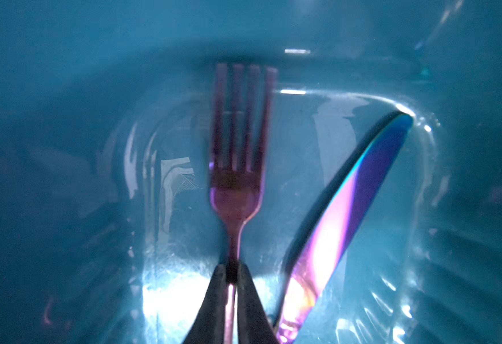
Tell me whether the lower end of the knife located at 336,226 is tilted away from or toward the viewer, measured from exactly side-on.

away

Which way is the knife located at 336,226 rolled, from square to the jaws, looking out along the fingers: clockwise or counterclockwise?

CW

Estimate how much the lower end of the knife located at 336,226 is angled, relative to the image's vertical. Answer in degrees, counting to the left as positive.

28

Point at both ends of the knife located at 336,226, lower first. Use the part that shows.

276,339 and 397,111

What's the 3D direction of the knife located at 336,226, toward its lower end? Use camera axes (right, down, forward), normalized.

(-0.41, 0.90, 0.16)

